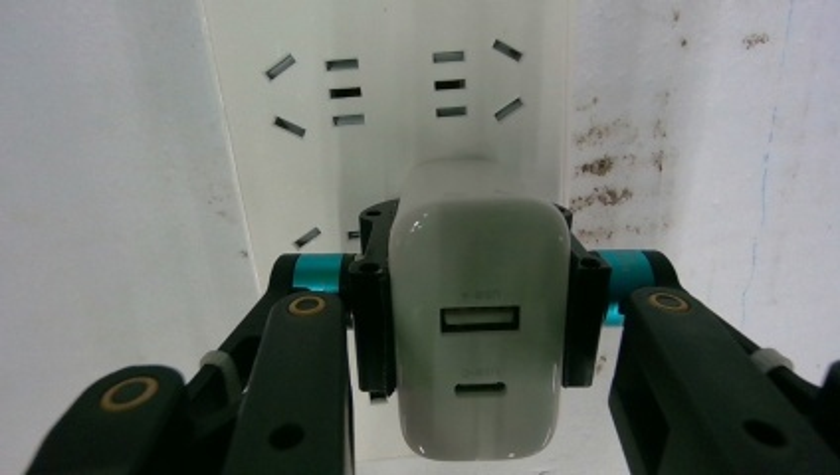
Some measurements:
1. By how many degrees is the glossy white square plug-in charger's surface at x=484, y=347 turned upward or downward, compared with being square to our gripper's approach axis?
up by 1°
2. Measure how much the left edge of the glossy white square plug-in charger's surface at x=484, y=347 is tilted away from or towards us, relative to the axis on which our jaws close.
towards by 1°
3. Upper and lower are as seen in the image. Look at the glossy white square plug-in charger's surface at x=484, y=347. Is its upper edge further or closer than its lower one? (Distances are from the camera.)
closer
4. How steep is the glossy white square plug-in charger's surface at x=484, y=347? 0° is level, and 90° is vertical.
3°
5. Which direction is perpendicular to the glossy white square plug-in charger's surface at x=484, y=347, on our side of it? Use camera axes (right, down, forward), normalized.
(0.03, 0.28, -0.96)
